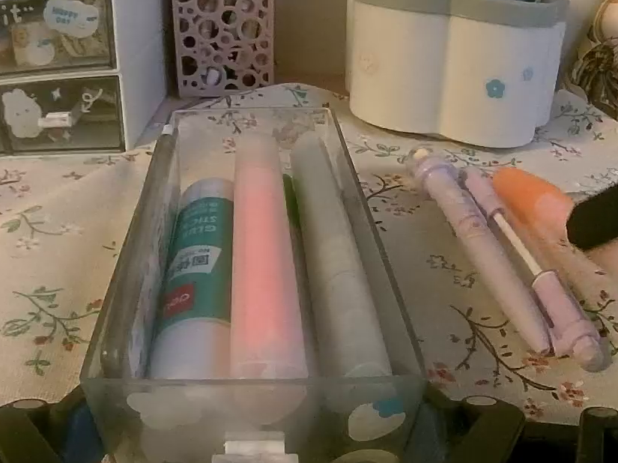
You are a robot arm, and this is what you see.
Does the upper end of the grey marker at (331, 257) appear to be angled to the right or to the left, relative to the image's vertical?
to the left
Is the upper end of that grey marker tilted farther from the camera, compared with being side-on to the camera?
yes
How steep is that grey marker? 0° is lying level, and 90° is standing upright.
1°
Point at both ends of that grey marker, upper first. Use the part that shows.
(302, 132) and (356, 382)
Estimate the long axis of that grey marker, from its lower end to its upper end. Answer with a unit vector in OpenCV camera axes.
x=-0.09, y=-0.53, z=0.84
